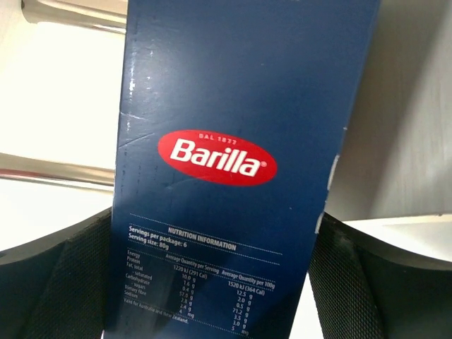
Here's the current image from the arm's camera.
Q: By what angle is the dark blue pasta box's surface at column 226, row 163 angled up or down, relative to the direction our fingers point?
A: 39 degrees up.
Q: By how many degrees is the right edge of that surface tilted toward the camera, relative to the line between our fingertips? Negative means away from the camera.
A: 11
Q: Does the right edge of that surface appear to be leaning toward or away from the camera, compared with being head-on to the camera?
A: Toward.
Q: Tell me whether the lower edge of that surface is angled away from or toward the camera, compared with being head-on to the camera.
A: Away.
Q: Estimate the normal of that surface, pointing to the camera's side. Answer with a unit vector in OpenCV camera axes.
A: x=-0.20, y=0.18, z=-0.96
